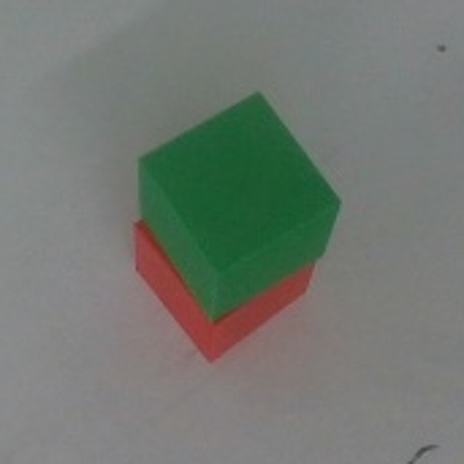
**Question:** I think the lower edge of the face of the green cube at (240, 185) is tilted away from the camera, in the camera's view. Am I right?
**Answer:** no

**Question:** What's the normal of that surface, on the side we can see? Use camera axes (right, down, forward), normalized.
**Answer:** (0.07, -0.33, -0.94)

